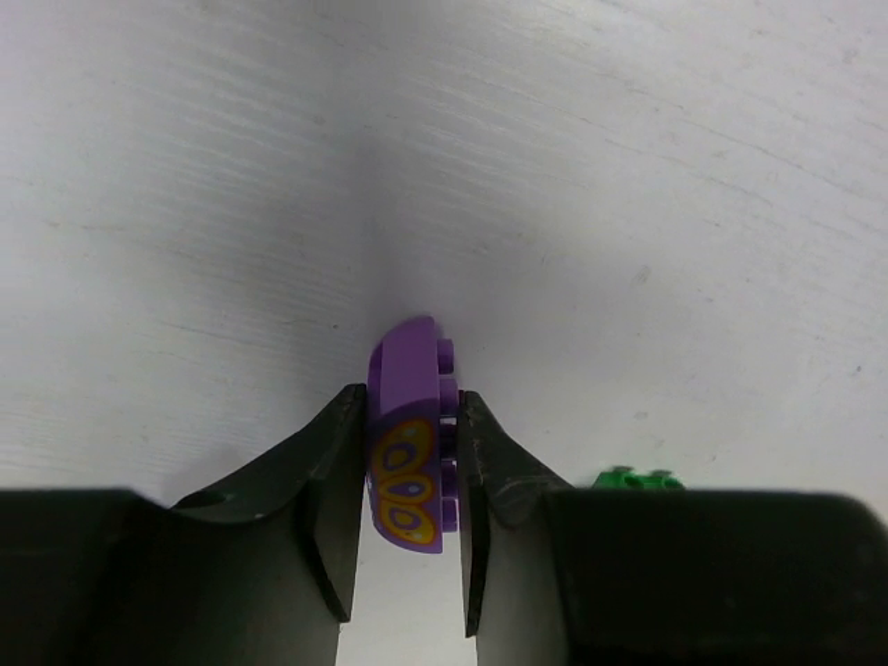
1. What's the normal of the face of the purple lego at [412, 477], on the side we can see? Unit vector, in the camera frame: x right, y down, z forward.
(0.02, 0.46, -0.89)
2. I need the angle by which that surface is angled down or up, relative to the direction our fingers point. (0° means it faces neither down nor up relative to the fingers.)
Up by 23°.
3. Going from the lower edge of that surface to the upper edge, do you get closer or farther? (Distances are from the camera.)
Closer.
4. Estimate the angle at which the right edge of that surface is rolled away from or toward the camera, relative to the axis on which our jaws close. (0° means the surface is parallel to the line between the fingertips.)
Away from the camera by 1°.
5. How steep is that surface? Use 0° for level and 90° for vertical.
10°.
